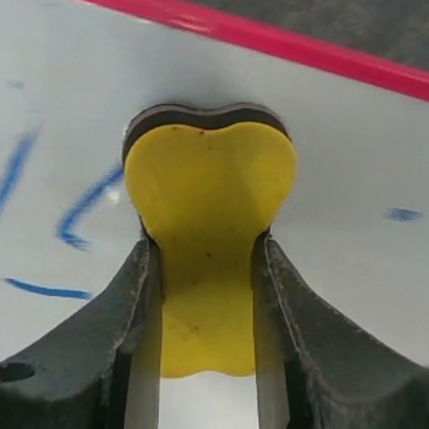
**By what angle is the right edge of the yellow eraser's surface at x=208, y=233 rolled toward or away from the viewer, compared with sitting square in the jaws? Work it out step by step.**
Normal (right, down, forward): [0.02, 0.34, -0.94]
Line between the fingertips: [1.00, 0.00, -0.01]
Result: 1 deg away from the viewer

